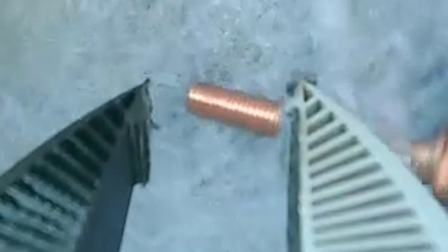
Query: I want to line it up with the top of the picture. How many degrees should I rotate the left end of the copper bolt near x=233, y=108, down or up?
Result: Turn it down by 15°
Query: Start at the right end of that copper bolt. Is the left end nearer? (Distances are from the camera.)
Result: No
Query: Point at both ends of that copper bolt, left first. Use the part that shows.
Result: x=187, y=95 and x=281, y=121
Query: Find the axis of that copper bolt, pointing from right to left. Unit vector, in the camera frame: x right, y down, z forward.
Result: x=-0.95, y=-0.26, z=0.19
